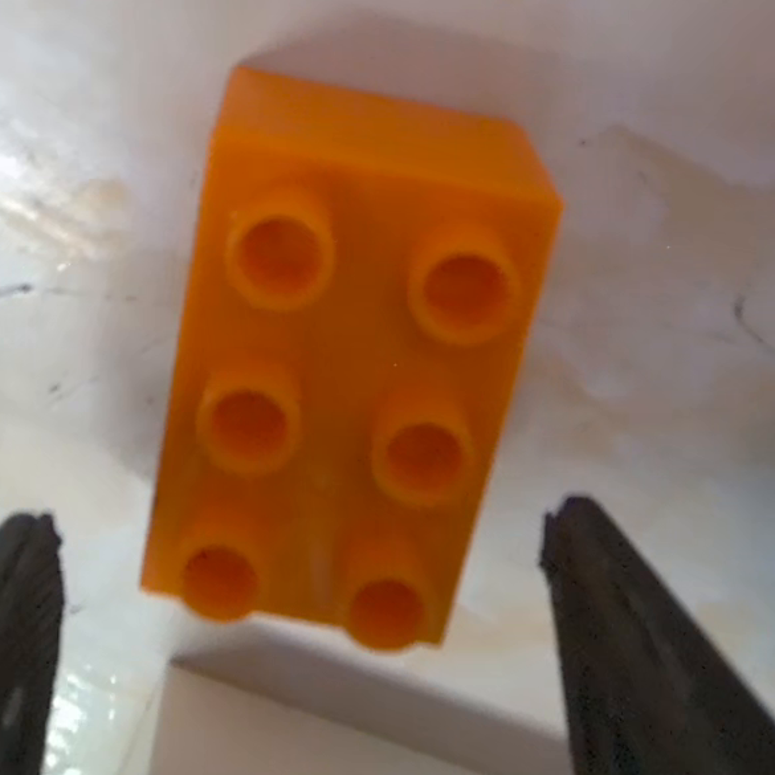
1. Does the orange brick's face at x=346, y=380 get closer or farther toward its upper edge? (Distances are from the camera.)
closer
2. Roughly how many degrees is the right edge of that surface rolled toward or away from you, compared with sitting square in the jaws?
toward me by 1 degree
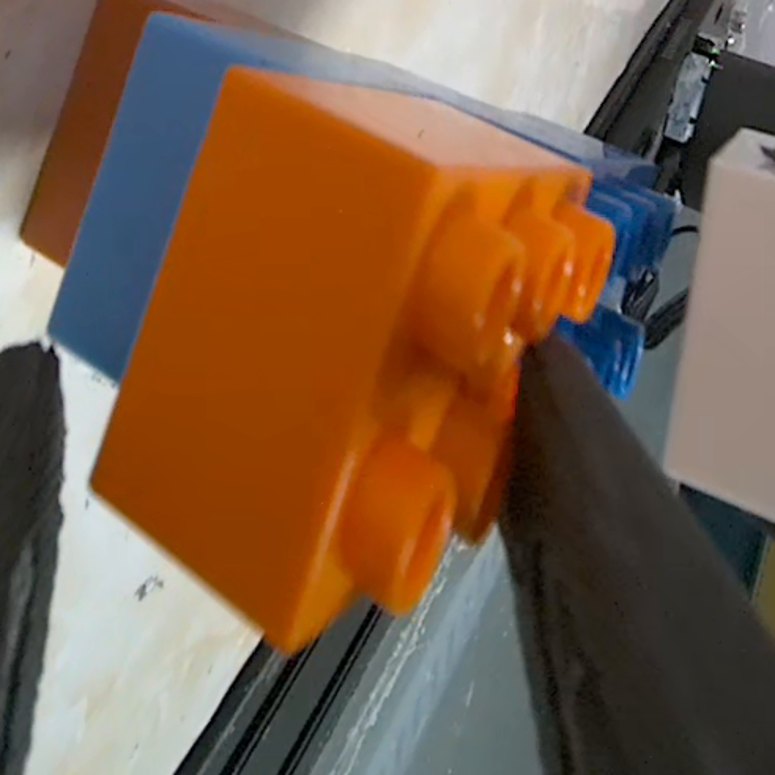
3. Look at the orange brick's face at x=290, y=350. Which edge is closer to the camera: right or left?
the right edge
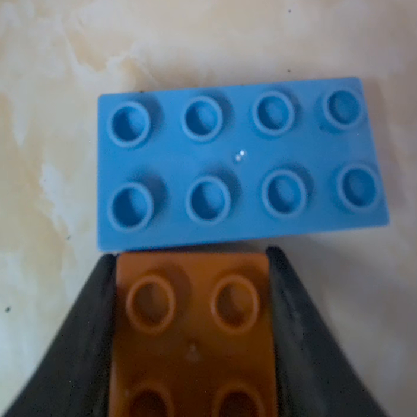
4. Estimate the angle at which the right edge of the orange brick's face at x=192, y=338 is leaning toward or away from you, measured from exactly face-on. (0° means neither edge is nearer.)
away from me by 1 degree
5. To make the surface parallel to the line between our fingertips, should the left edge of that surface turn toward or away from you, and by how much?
turn it away from me by 2 degrees
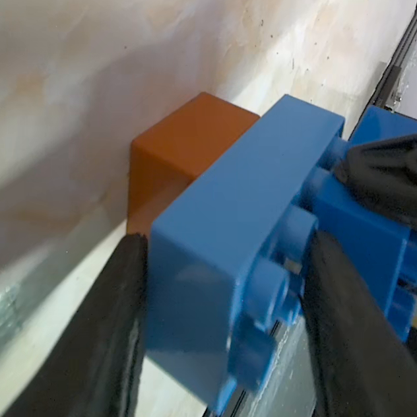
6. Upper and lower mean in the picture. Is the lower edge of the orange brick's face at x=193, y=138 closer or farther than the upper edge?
closer
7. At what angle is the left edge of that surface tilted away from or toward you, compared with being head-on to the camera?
toward me by 8 degrees
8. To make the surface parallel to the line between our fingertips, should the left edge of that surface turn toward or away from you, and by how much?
turn it away from me by 7 degrees
